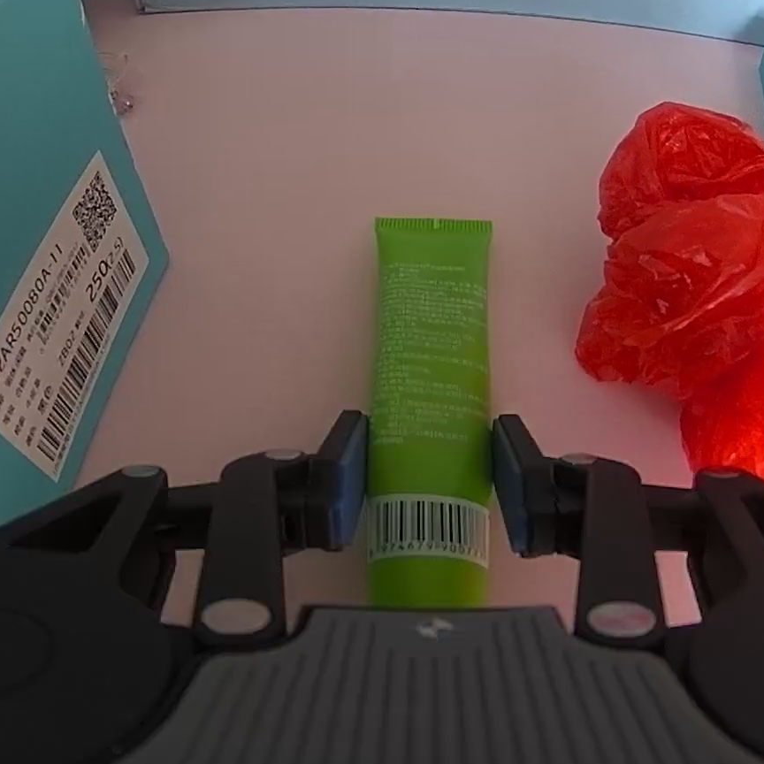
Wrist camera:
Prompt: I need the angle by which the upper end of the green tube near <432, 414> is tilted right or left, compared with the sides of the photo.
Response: right by 2°

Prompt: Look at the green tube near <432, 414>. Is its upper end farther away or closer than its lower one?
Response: farther away

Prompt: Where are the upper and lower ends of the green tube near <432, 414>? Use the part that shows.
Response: <438, 219> and <425, 608>

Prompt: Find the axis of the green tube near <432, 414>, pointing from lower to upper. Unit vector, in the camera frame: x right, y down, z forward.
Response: x=0.07, y=-0.84, z=0.54

